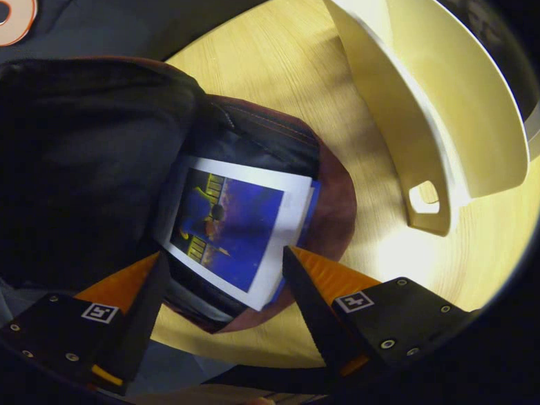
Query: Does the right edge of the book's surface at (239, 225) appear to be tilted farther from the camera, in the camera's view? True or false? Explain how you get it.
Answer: Normal (right, down, forward): [-0.45, -0.04, -0.89]
Result: false
